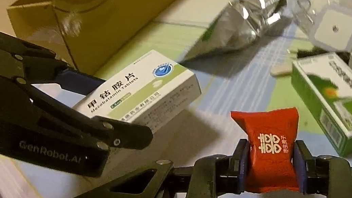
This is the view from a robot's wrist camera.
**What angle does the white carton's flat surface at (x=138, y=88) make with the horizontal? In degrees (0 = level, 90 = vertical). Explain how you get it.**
Normal (right, down, forward): [-0.27, -0.63, -0.73]
Up: [-0.25, -0.69, -0.67]
Result: 5 degrees

